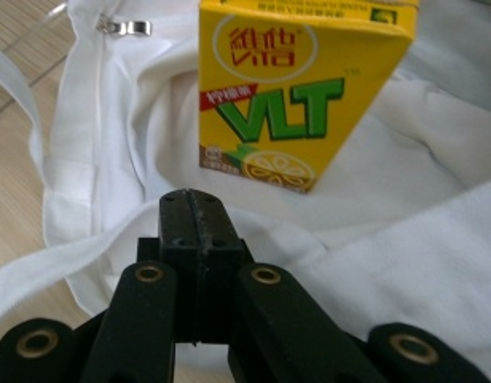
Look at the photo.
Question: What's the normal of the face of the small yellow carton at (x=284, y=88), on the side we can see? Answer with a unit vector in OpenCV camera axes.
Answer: (-0.24, 0.86, -0.44)

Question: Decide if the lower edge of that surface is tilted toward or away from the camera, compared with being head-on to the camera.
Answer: Away from the camera

